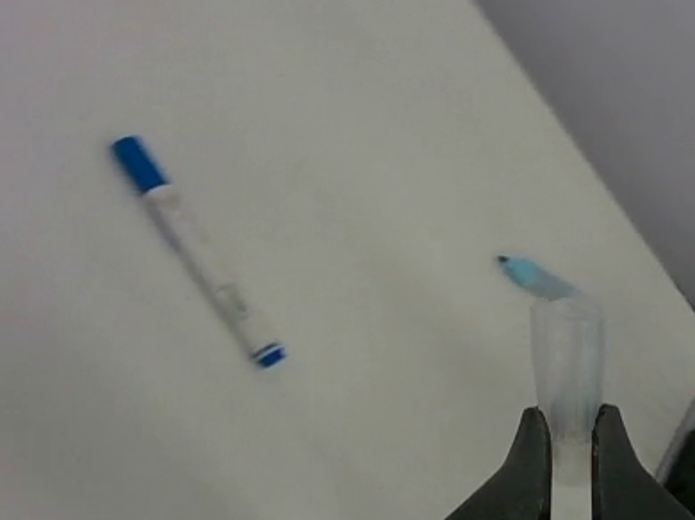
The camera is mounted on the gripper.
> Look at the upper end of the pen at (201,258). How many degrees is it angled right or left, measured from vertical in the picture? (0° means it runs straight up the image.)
Left by 34°
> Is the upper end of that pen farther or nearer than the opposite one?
Farther
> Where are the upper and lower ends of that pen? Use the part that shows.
(120,139) and (272,365)
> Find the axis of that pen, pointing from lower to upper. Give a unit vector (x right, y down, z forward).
x=-0.52, y=-0.84, z=0.14
